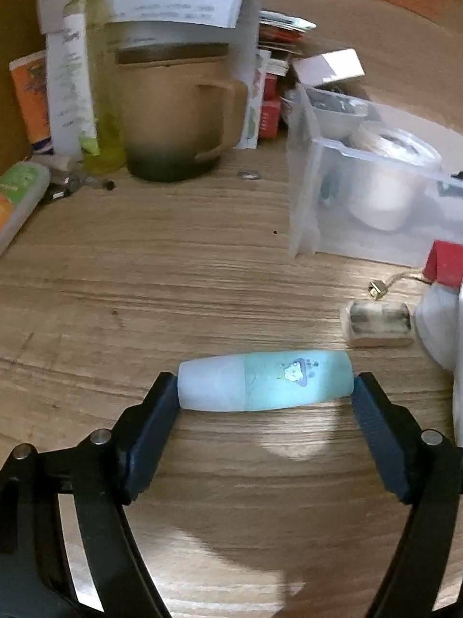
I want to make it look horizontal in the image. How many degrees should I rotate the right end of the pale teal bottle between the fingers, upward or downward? turn it down by 4 deg
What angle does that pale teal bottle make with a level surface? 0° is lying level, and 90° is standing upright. 5 deg
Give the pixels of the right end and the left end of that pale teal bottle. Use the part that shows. (353, 373) and (177, 386)
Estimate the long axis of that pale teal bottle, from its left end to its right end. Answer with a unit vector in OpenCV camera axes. x=1.00, y=-0.06, z=-0.05
